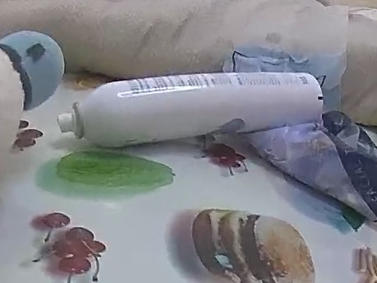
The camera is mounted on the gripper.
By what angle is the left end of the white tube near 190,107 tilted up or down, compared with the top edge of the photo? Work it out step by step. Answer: Ends: left 59,129; right 322,98
Result: 7° down.
